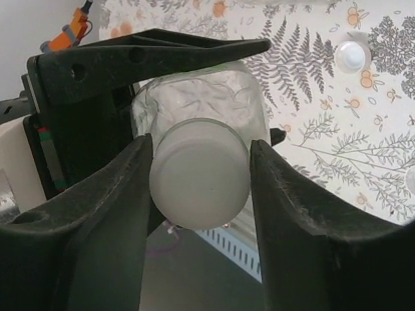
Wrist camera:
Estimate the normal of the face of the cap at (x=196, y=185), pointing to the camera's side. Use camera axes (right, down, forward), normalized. [-0.01, 0.25, -0.97]
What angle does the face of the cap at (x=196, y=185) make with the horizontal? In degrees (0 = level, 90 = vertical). 49°
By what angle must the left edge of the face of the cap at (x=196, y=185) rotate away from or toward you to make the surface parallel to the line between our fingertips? 0°
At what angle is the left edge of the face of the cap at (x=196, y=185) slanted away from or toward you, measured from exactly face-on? 2° away
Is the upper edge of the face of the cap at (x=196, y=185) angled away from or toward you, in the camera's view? Toward
